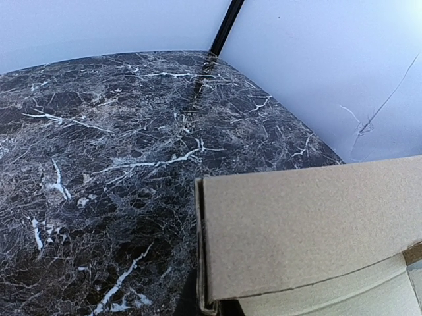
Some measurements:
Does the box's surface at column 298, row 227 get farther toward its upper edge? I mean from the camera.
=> yes
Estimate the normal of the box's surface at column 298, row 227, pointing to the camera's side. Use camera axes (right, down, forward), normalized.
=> x=-0.03, y=-0.77, z=-0.64
